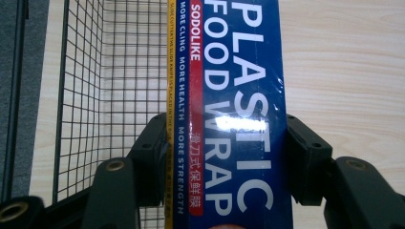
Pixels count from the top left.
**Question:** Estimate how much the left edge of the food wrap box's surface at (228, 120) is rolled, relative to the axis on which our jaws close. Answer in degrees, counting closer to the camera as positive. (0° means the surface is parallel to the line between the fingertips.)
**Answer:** 9

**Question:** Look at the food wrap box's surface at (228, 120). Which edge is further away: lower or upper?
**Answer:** The upper edge

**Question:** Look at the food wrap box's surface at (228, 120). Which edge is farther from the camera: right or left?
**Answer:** The right edge

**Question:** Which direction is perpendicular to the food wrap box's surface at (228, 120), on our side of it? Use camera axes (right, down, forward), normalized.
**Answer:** [0.15, -0.19, -0.97]

